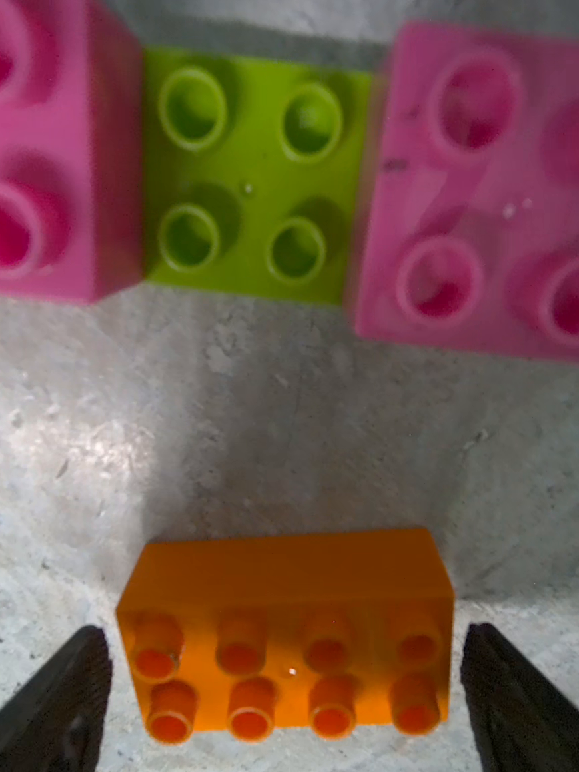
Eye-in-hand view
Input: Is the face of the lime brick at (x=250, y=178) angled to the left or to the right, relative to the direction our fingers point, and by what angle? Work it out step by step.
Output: Normal (right, down, forward): (-0.01, 0.36, -0.93)
Fingers: (-0.01, -0.43, 0.90)
Result: left by 2°
